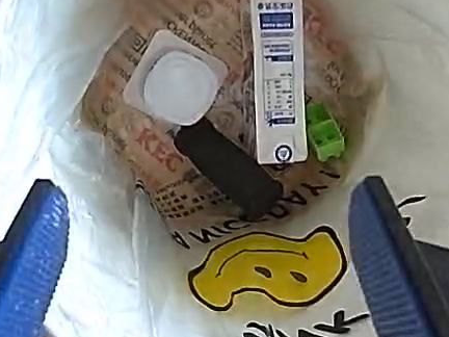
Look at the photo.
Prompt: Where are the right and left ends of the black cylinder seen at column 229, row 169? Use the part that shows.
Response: column 277, row 212 and column 182, row 124

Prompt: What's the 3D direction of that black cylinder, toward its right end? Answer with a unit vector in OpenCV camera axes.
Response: (0.72, 0.68, -0.12)

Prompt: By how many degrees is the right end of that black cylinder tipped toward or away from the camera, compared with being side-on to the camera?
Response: 7° toward

